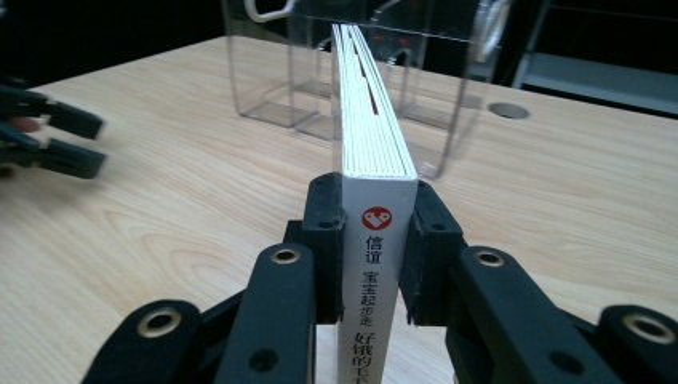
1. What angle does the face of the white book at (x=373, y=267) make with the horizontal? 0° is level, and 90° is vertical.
81°
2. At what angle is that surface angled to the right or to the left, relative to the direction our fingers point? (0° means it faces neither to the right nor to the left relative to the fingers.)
to the right by 2°
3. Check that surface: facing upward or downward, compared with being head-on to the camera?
downward
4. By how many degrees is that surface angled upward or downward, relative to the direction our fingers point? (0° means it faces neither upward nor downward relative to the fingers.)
downward by 10°
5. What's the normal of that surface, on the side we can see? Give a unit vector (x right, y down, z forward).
x=0.05, y=0.48, z=-0.88
